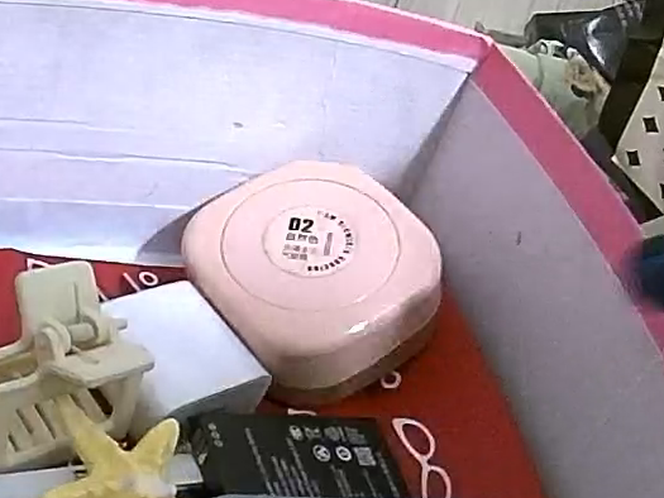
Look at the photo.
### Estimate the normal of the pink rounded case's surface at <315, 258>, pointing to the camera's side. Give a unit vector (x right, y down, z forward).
[-0.01, -0.60, -0.80]

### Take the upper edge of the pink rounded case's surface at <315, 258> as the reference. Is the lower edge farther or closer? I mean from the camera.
closer

